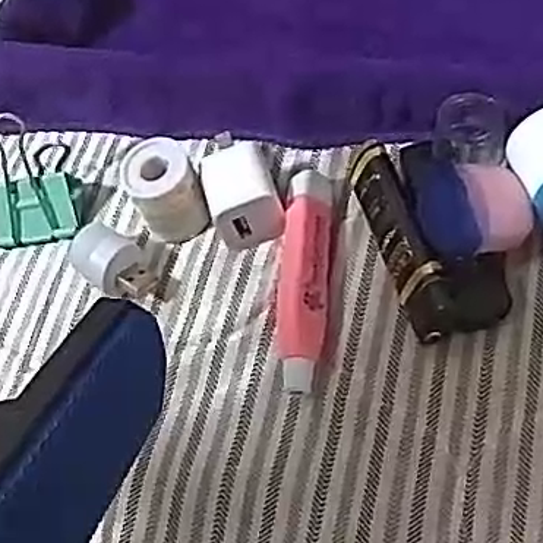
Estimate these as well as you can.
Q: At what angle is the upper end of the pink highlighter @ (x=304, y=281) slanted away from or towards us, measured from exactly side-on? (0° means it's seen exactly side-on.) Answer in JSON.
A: {"direction": "away", "degrees": 27}
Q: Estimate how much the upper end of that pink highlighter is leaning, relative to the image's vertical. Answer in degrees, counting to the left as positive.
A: -5
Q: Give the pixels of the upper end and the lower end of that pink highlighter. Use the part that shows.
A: (x=315, y=169) and (x=296, y=393)
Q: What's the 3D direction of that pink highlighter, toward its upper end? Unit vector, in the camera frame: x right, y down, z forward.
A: [0.11, -0.88, 0.46]
